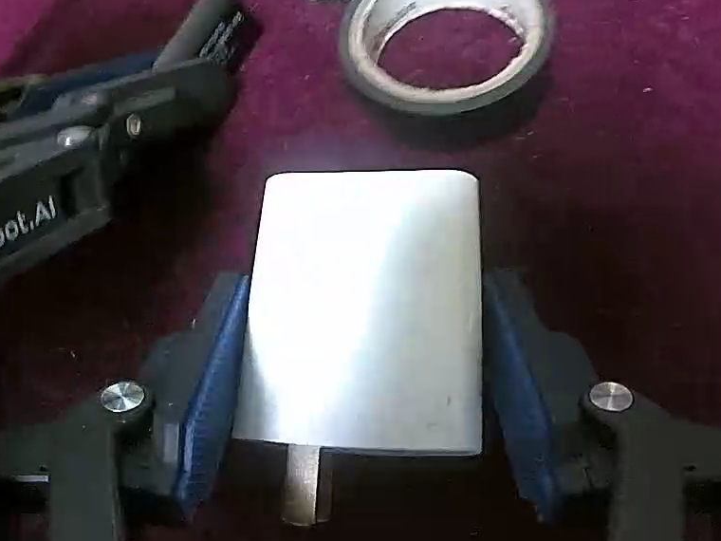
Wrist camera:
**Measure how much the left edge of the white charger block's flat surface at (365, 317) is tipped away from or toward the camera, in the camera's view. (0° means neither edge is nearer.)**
8 deg away

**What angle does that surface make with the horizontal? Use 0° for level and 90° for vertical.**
7 deg

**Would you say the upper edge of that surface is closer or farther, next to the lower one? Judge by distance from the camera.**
Farther

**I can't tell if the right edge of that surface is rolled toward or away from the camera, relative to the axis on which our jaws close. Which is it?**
Toward

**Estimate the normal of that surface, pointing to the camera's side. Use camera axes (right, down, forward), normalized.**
x=-0.14, y=-0.35, z=-0.93

